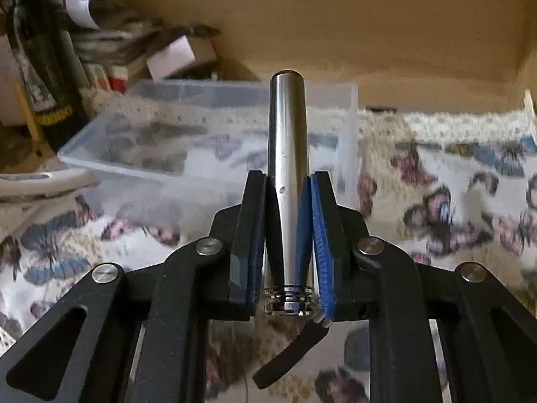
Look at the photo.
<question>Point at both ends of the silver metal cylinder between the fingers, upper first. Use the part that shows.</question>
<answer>(x=288, y=71) and (x=289, y=315)</answer>
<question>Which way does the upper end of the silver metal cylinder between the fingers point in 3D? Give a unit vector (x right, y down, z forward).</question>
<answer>x=0.03, y=-0.89, z=0.45</answer>
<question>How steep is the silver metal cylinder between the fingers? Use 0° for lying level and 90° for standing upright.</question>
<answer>17 degrees</answer>
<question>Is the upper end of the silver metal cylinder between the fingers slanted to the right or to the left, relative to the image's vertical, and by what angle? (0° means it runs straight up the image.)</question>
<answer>0 degrees</answer>
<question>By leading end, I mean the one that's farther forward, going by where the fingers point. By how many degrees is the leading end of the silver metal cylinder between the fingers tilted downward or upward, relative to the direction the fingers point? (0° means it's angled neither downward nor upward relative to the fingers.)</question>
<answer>Upward by 31 degrees</answer>
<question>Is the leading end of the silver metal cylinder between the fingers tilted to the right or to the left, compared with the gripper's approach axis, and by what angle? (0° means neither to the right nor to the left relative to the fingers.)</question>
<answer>0 degrees</answer>
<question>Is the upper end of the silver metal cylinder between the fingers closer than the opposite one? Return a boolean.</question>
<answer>False</answer>
